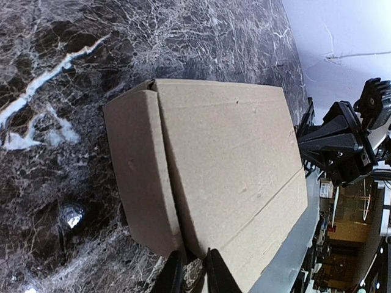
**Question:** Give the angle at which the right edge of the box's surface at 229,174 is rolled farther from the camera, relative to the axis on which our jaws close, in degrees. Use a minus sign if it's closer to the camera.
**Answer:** 44

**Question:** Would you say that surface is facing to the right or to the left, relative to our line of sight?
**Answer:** Right

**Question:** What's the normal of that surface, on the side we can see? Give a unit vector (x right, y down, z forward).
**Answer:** [0.70, -0.14, -0.70]

